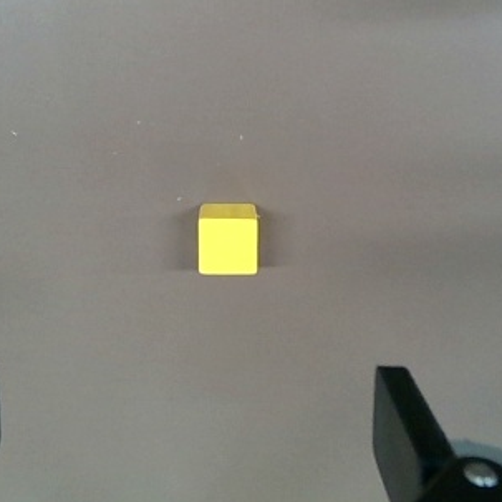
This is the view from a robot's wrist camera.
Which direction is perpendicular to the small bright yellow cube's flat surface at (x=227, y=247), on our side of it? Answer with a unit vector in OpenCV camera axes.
[0.01, 0.34, -0.94]
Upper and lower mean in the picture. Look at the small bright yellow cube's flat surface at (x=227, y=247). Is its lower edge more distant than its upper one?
yep
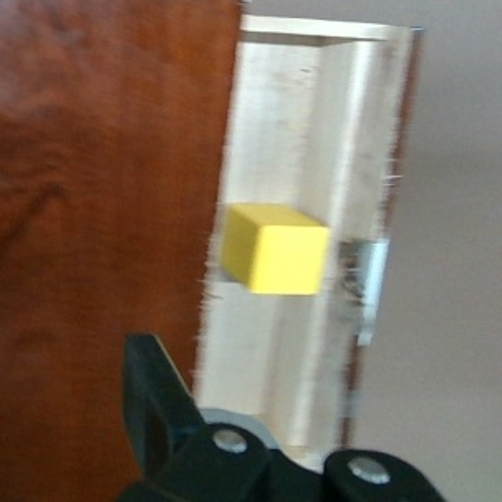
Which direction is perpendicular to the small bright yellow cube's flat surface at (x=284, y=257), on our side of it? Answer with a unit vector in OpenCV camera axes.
[0.48, 0.36, -0.80]
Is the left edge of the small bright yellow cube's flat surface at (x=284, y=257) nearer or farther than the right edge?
nearer
